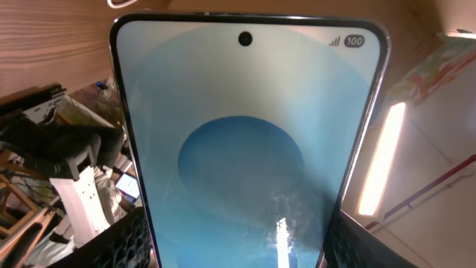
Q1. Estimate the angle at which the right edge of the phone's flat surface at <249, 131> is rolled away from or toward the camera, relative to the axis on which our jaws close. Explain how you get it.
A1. Normal (right, down, forward): (-0.06, 0.46, -0.89)
Line between the fingertips: (1.00, 0.01, 0.00)
Result: 3° toward

